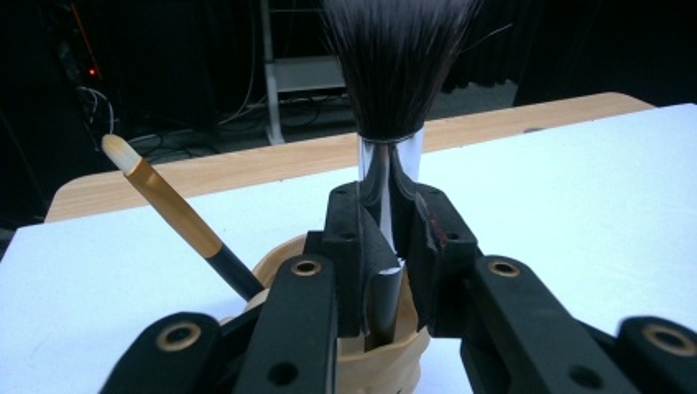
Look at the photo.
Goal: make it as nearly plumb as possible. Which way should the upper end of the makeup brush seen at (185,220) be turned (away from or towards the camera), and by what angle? Turn it towards the camera by 5°.
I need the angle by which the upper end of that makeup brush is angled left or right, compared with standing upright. Left by 20°.
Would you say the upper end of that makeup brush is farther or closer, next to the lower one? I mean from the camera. Closer.
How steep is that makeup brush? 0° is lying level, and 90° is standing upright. 70°.
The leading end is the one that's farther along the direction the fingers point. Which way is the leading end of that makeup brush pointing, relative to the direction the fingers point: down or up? Down.
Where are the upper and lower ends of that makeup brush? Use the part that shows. (105,135) and (256,295)
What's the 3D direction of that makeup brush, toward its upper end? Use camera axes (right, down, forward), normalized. (-0.30, -0.69, -0.66)
